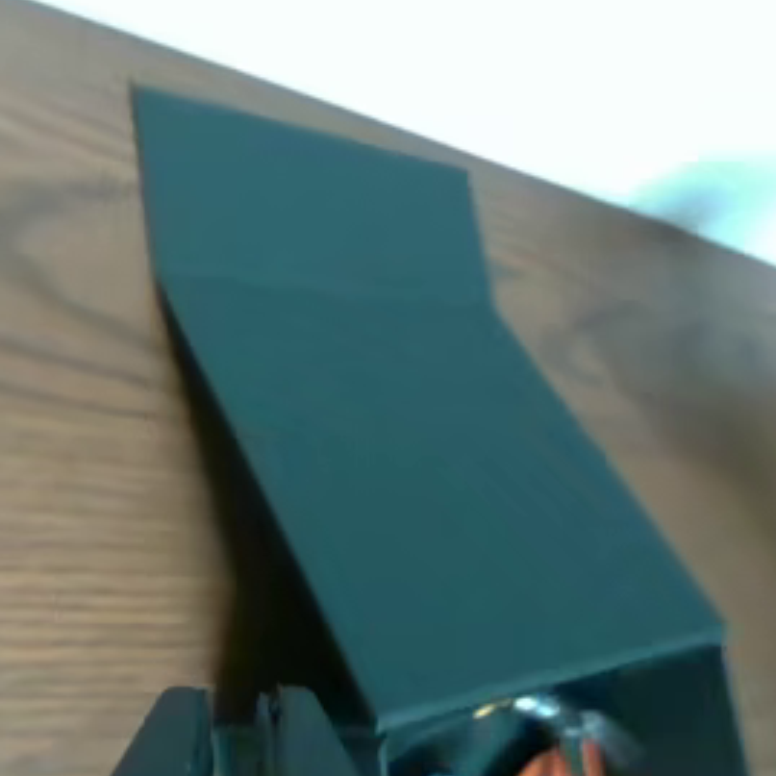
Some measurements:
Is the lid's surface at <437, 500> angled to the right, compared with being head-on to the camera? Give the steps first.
Normal (right, down, forward): (0.49, -0.69, -0.53)
Result: yes

